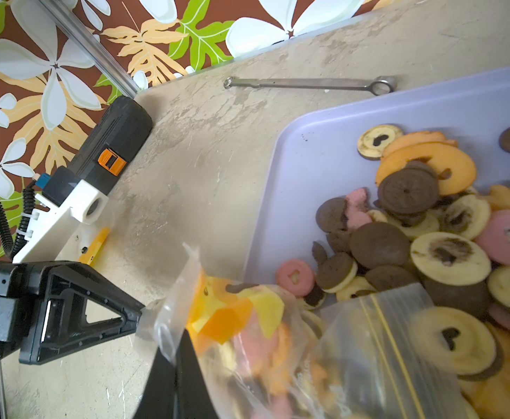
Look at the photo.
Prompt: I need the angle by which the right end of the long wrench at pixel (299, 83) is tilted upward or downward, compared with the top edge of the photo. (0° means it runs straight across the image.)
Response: Down by 1°.

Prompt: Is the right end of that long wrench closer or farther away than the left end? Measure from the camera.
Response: Closer.

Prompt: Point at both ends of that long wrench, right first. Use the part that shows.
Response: (396, 85) and (223, 82)

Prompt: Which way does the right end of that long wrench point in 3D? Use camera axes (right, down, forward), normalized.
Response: (0.71, 0.40, -0.58)

